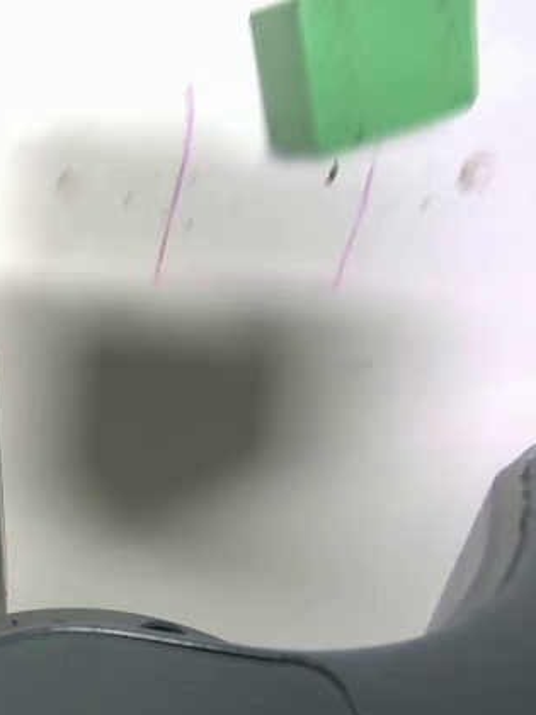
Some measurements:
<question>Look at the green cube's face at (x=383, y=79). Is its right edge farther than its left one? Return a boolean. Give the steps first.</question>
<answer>Normal (right, down, forward): x=0.31, y=0.36, z=-0.88
Result: true</answer>
